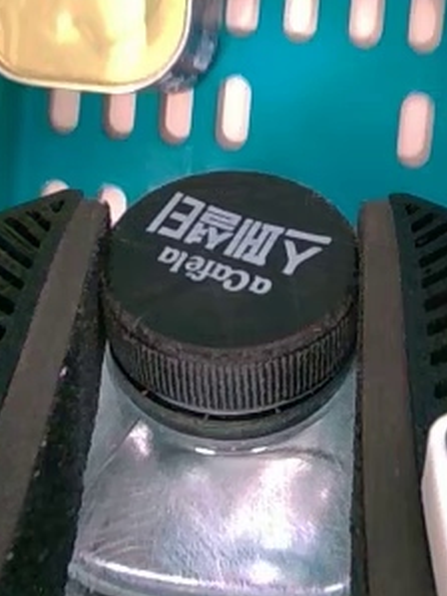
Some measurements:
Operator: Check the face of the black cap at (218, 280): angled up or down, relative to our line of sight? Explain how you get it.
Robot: Normal (right, down, forward): x=-0.07, y=-0.63, z=-0.77
Result: up
